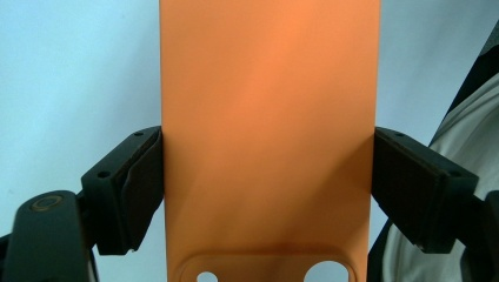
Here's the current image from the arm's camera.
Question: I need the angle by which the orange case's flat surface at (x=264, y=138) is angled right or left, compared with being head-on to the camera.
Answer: 5 deg right

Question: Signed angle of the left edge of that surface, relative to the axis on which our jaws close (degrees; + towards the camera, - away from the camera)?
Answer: 1

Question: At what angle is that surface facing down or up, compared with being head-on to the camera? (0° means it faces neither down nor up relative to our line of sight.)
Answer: 5 deg down

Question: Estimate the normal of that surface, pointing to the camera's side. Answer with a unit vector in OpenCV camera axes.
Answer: (0.02, 0.09, -1.00)

